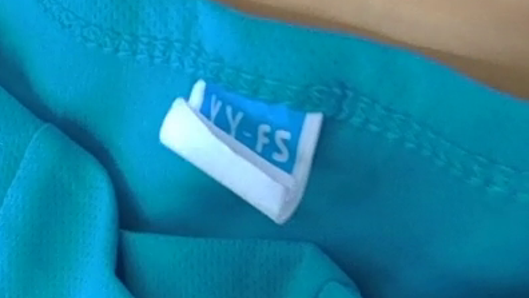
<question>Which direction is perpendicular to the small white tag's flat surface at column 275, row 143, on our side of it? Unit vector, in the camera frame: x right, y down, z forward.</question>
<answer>(-0.41, -0.10, -0.91)</answer>
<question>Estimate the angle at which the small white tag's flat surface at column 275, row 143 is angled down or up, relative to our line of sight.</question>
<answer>7 degrees up.</answer>
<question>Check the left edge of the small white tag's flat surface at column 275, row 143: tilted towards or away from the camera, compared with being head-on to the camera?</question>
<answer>Away from the camera.</answer>
